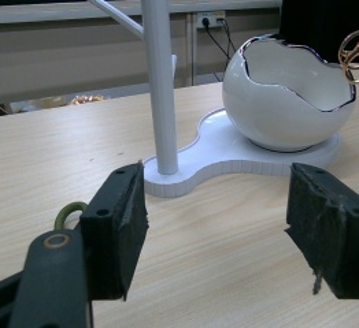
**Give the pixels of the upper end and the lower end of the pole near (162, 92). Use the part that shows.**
(153, 0) and (169, 174)

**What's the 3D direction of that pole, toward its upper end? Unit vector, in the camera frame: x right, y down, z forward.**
(-0.06, -0.84, -0.54)

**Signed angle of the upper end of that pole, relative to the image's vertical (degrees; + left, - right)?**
5

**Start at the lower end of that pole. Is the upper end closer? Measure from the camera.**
yep

